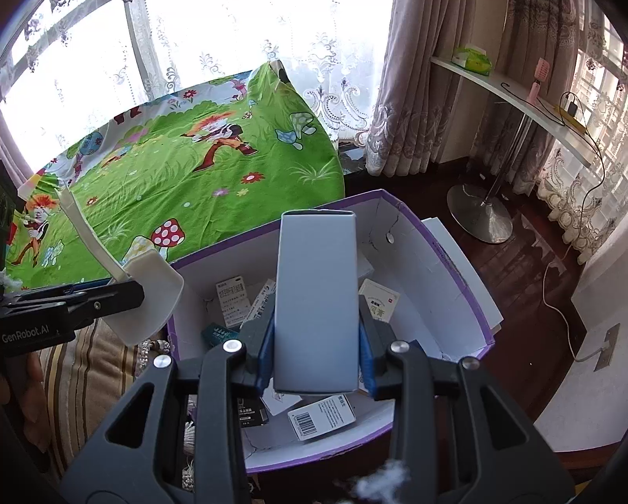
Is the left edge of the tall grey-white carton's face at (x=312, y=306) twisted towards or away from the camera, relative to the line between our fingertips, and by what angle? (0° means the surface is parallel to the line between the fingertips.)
away from the camera by 2°
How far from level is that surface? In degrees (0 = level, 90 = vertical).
14°
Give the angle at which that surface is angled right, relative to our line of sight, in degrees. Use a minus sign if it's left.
-3
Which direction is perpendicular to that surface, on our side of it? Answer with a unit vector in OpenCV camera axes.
[-0.05, -0.34, -0.94]
